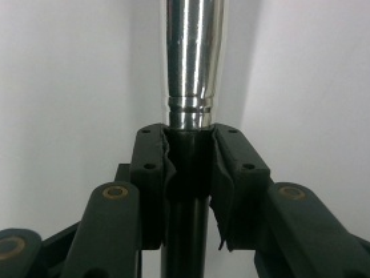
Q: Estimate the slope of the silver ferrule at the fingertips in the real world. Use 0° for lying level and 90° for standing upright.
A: 4°.
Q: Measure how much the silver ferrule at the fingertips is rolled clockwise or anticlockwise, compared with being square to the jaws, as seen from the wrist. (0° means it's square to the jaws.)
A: 3° clockwise.
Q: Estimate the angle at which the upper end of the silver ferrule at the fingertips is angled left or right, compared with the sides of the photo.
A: 4° right.
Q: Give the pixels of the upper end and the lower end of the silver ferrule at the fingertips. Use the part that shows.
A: 195,0 and 186,129
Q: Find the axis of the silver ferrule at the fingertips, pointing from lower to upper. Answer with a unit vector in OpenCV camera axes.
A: [0.06, -0.98, -0.20]
